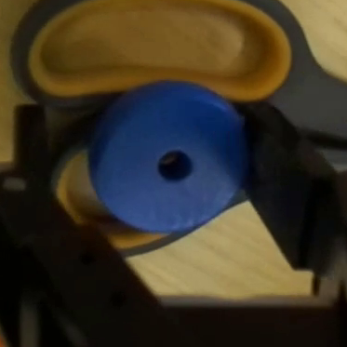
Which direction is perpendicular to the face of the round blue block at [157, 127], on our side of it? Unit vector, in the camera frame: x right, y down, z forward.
[0.25, 0.36, -0.90]
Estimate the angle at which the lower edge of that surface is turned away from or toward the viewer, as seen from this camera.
18 degrees away from the viewer
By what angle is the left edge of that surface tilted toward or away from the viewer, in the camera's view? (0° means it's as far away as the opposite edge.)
14 degrees toward the viewer
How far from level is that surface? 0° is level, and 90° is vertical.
7 degrees
